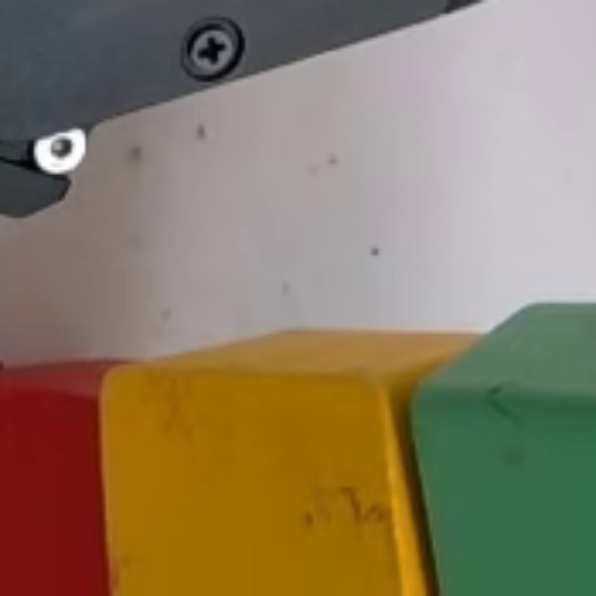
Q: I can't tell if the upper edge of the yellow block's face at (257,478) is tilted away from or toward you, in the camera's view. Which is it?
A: Toward me.
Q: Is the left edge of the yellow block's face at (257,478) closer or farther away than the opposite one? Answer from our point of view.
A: Farther away.
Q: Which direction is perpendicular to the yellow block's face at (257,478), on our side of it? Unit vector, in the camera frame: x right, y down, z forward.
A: x=-0.46, y=0.23, z=-0.86
